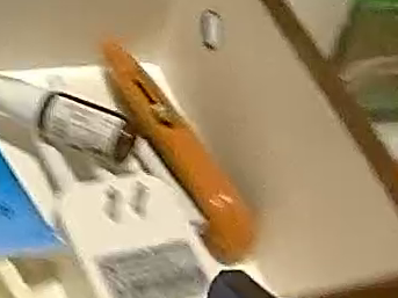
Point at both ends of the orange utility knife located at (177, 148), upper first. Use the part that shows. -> (101, 45) and (251, 251)
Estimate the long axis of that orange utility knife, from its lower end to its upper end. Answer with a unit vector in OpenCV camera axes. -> x=-0.52, y=-0.69, z=0.50
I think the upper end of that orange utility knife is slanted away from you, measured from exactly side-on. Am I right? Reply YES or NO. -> YES
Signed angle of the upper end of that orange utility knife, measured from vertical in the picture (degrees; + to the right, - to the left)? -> -36
